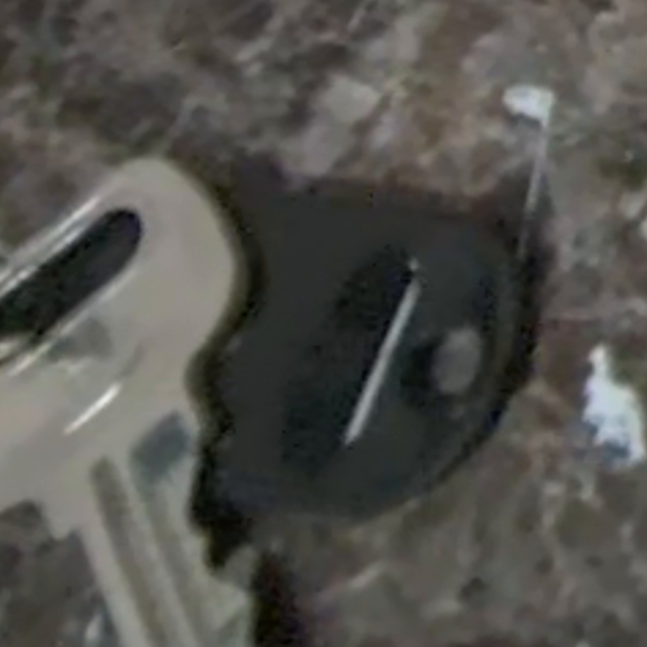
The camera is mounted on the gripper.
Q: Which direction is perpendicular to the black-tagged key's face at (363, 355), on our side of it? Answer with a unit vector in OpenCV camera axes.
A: x=-0.60, y=-0.16, z=-0.78
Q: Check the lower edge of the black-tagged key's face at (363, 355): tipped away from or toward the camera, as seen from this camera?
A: Toward.
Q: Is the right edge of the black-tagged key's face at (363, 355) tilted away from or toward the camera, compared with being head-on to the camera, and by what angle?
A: 37° toward.
